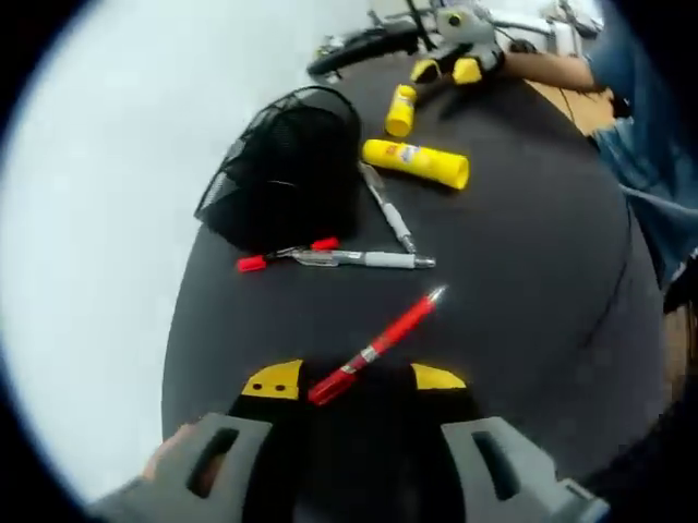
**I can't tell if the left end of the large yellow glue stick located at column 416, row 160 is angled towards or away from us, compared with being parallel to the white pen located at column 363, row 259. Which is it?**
Away.

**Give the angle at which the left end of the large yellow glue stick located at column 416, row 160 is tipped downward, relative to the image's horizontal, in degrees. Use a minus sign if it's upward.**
-13

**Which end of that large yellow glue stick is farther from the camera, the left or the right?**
Left.

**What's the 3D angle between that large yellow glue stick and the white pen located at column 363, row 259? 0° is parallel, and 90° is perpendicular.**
26°.

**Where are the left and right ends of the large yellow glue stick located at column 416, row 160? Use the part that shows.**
column 362, row 150 and column 469, row 175

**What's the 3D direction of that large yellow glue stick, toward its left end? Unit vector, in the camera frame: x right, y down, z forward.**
(-0.68, -0.42, 0.60)

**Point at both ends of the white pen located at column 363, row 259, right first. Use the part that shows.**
column 435, row 261 and column 290, row 256

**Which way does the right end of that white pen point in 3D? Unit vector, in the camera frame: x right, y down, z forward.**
(0.88, 0.03, -0.48)

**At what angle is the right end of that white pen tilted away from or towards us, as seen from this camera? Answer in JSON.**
{"direction": "towards", "degrees": 28}

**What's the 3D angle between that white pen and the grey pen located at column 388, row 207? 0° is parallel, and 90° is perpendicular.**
59°.

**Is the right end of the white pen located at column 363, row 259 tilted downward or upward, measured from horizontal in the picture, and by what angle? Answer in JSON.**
{"direction": "down", "degrees": 2}

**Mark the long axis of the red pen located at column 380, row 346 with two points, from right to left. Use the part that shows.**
column 444, row 284 and column 310, row 401

